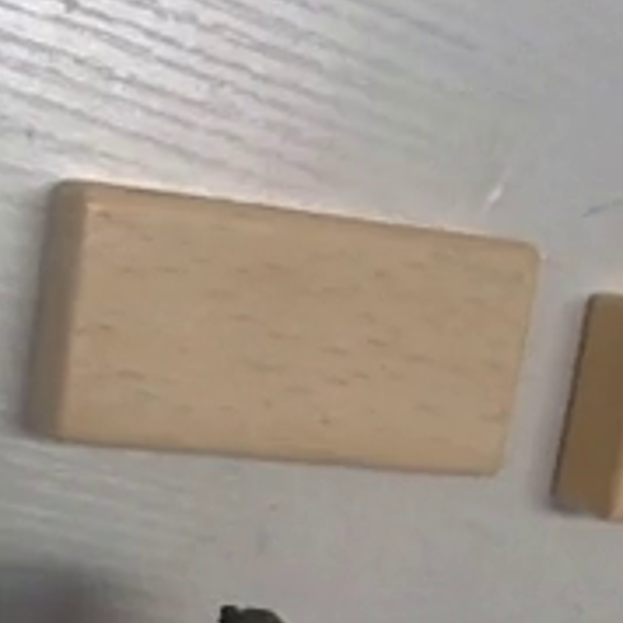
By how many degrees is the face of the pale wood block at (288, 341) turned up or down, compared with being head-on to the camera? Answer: 7 degrees down
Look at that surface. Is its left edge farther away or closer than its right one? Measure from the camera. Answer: closer
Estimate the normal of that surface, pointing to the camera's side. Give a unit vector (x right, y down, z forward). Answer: [0.35, 0.09, -0.93]
